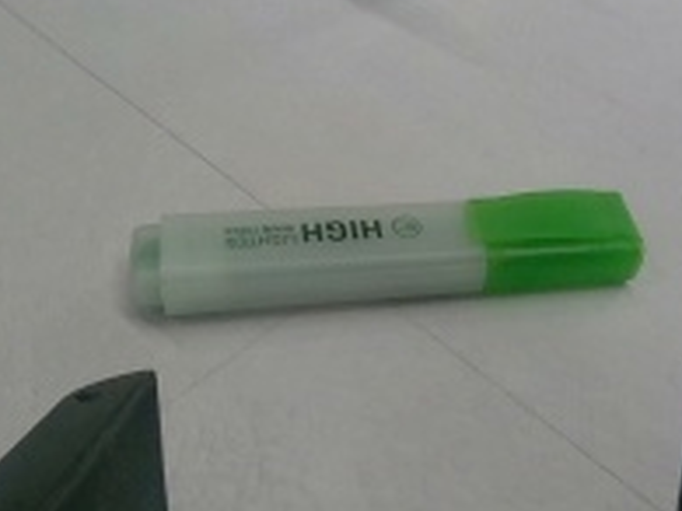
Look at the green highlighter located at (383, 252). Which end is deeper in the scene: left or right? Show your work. Ends: right (641, 232); left (132, 273)
Axis, left to right (right, down, forward): [0.99, -0.08, 0.11]
Result: Right
